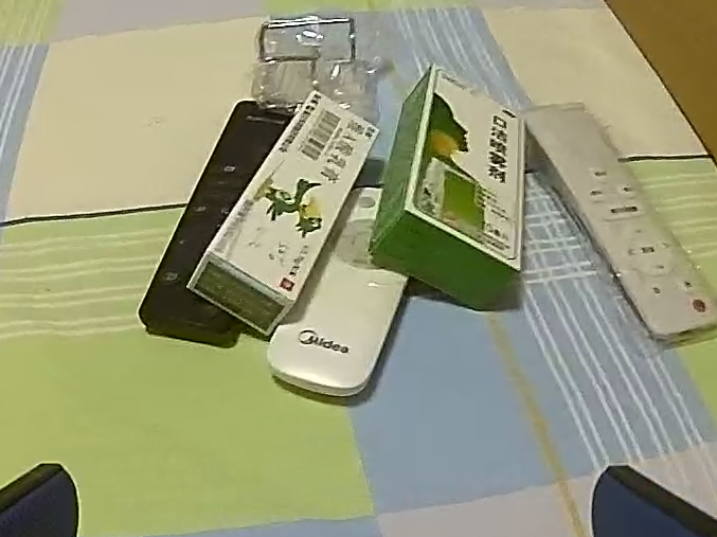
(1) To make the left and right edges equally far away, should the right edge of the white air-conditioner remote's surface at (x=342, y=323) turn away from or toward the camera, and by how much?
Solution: Turn it toward the camera by 6°.
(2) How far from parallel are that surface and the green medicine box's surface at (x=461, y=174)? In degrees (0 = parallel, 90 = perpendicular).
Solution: 22°.
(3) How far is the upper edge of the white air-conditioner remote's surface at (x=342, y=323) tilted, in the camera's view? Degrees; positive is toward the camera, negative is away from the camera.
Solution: -39
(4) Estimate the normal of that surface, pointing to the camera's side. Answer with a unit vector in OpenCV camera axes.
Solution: (0.10, -0.68, -0.73)
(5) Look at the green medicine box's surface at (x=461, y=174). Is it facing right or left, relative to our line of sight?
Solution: Right.
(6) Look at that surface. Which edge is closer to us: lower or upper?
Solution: The lower edge.
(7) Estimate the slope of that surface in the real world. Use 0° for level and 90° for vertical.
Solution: 24°.
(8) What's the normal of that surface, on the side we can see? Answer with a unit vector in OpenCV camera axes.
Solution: (0.45, -0.56, -0.69)
